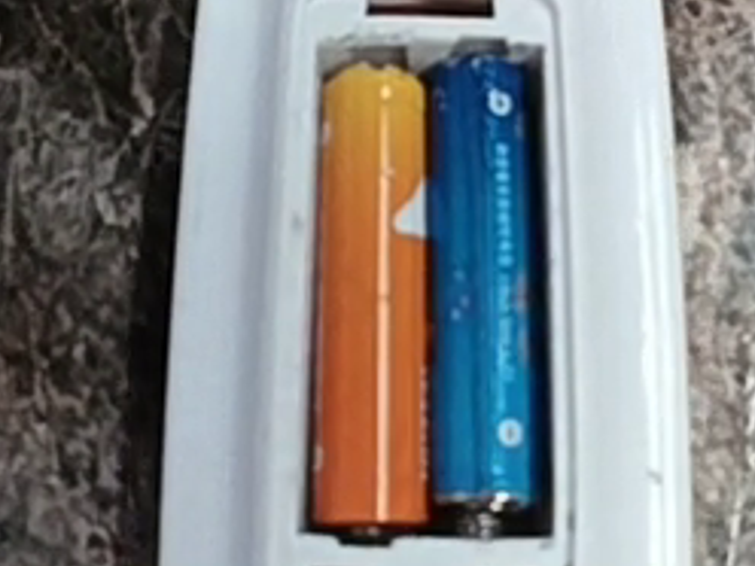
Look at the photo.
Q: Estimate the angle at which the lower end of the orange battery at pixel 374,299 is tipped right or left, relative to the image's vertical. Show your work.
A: Ends: lower 374,534; upper 374,65
Result: 0 deg
